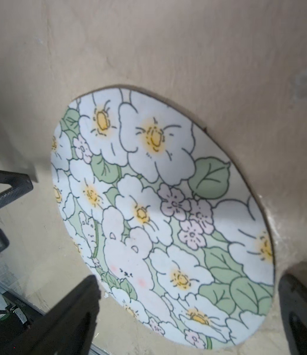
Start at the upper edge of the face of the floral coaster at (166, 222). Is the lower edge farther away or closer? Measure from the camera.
farther away
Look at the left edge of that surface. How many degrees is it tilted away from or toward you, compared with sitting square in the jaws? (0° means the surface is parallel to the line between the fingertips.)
27 degrees away from me
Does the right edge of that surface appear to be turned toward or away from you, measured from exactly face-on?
toward me
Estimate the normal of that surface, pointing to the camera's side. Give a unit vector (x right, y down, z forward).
(-0.60, 0.37, -0.71)
